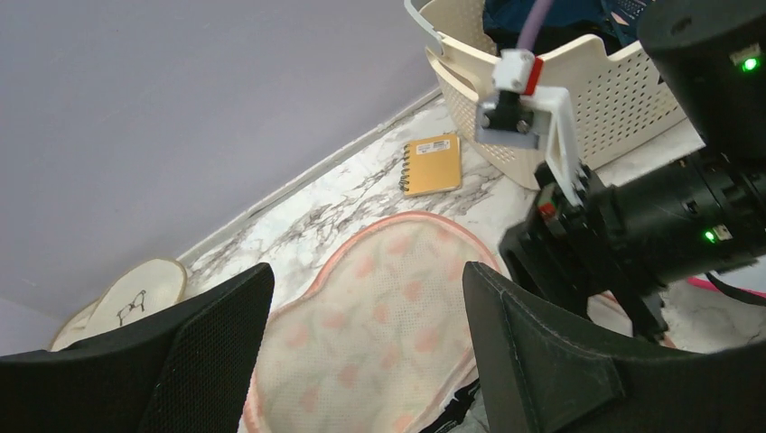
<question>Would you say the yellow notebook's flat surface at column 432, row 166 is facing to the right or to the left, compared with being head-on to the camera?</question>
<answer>Left.</answer>
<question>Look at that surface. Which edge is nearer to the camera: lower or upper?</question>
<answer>Lower.</answer>
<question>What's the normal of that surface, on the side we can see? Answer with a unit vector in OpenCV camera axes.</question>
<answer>x=-0.31, y=-0.57, z=-0.76</answer>
